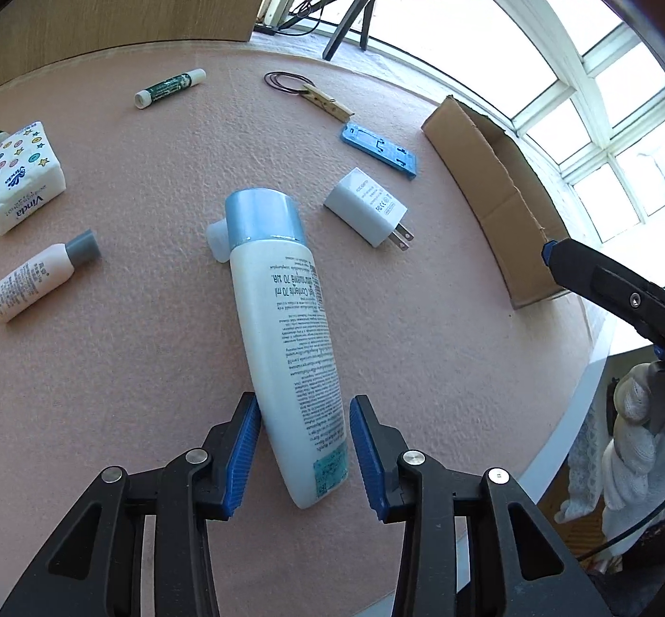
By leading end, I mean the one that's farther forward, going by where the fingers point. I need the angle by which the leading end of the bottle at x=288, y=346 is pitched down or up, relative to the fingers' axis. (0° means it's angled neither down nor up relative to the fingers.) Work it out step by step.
Ends: upper x=256, y=187; lower x=324, y=503
Axis, lower to upper (right, down, forward): x=-0.22, y=-0.97, z=0.09
Fingers: x=-0.10, y=-0.22, z=0.97
Result: 71° up

